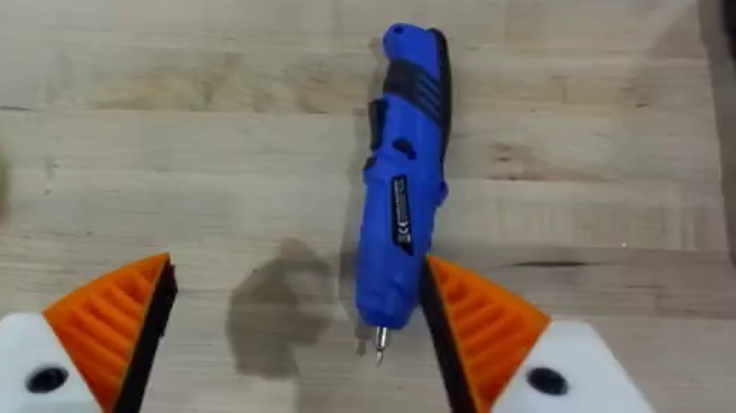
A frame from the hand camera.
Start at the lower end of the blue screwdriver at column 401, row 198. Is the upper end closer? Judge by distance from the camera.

no

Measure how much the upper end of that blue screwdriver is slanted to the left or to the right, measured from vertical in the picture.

8 degrees to the right

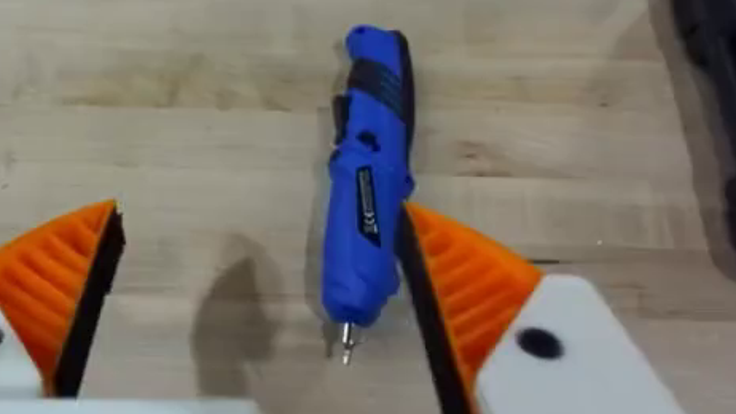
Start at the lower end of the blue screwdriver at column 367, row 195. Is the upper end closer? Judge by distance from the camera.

no

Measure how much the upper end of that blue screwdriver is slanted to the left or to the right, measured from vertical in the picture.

7 degrees to the right

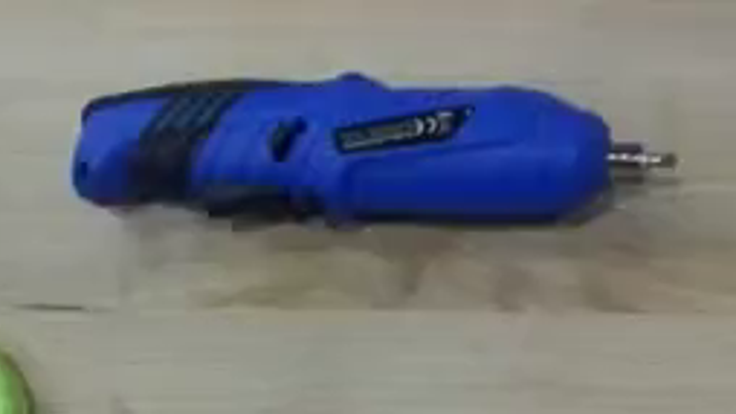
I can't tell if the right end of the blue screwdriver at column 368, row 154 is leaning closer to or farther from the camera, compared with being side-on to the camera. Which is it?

closer to the camera

